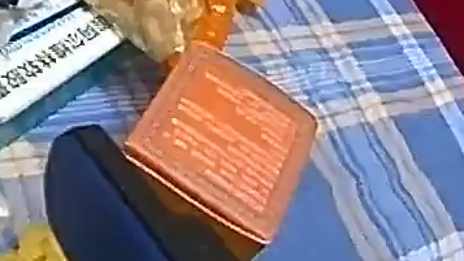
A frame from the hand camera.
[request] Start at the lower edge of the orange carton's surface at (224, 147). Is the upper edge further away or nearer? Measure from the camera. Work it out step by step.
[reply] Normal (right, down, forward): x=0.46, y=-0.60, z=-0.65
Result: further away
